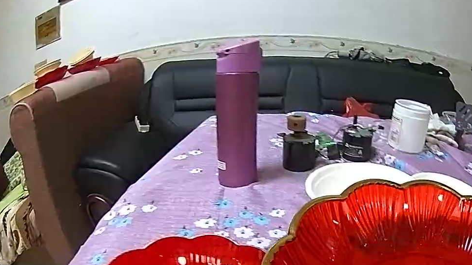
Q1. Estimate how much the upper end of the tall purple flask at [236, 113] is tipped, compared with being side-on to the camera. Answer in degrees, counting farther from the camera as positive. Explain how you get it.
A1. Ends: upper [236, 40]; lower [240, 187]
Axis, lower to upper (right, down, forward): x=-0.06, y=-0.98, z=-0.18
Result: -8

